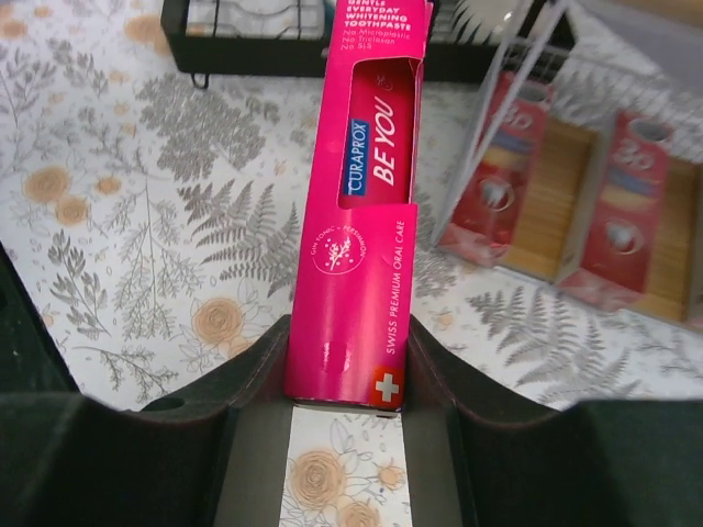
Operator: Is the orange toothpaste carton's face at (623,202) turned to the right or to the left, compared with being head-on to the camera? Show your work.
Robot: Normal (right, down, forward): [0.08, -0.41, -0.91]
Result: Right.
